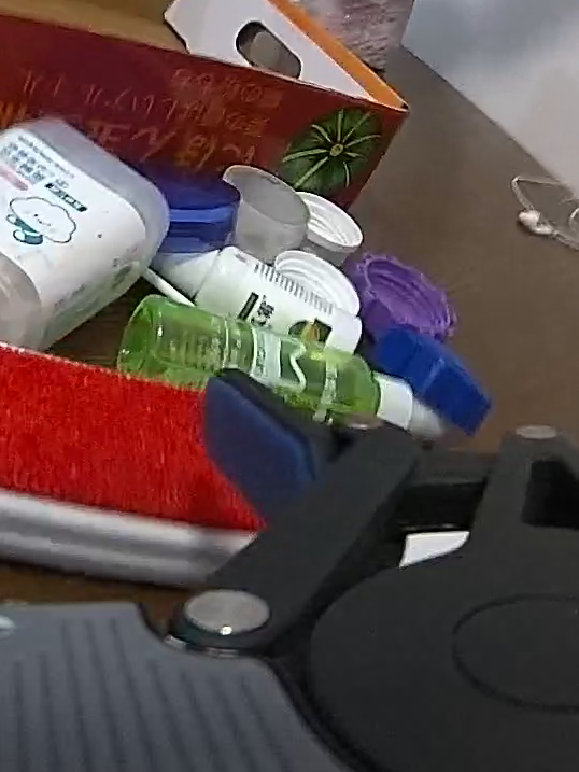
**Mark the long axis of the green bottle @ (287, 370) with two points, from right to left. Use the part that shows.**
(446, 417) and (127, 319)

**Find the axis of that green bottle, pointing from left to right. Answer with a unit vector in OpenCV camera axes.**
x=0.81, y=0.25, z=0.53

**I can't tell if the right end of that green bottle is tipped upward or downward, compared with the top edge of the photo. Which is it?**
Downward

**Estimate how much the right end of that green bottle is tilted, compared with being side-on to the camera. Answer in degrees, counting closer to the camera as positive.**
-33

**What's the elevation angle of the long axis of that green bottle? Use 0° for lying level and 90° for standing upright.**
3 degrees

